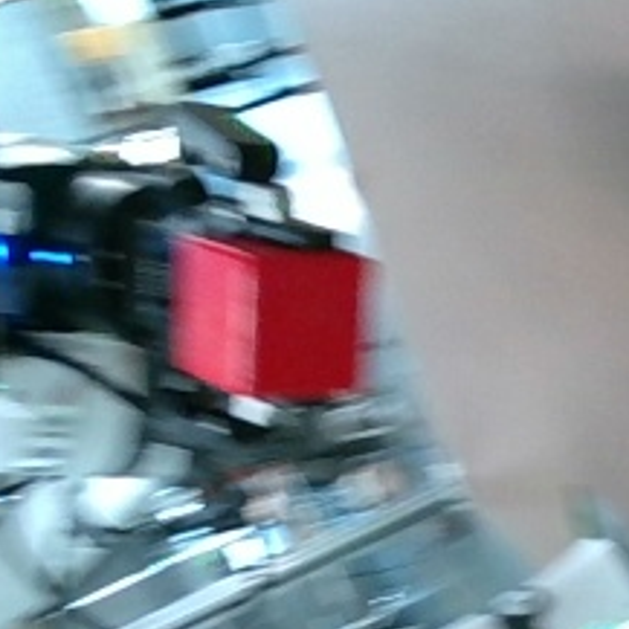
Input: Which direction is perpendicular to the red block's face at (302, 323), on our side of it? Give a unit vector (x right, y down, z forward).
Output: [0.39, 0.09, -0.92]
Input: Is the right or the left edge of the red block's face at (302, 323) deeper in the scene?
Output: right
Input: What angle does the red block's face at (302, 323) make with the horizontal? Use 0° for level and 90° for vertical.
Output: 79°
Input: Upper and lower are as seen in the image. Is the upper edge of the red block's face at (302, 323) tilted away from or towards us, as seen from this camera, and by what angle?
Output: 6° towards
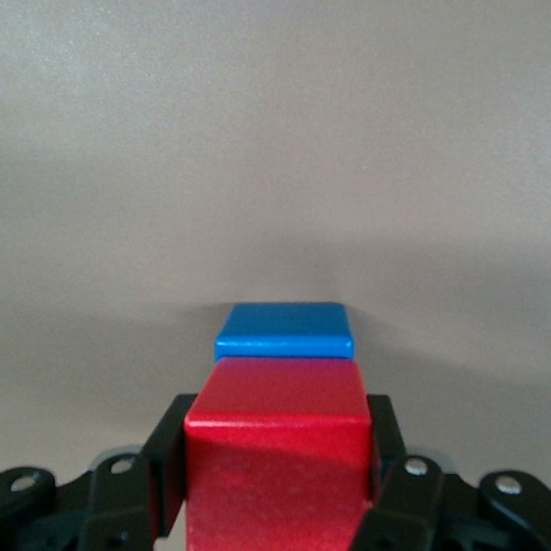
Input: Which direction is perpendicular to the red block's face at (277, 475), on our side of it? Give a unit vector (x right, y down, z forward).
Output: [-0.05, 0.16, -0.99]
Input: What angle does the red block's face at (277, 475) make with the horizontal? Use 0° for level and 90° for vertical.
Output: 3°
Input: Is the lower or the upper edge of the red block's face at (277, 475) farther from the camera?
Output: lower
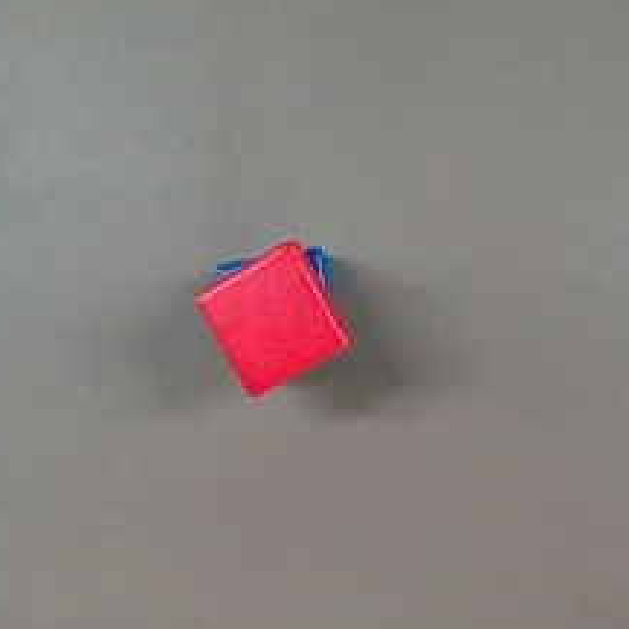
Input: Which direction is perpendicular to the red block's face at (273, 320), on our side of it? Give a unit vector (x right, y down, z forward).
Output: [-0.12, 0.05, -0.99]
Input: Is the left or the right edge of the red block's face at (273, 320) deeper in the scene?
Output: left
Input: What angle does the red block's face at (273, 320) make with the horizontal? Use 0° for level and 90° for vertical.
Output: 4°
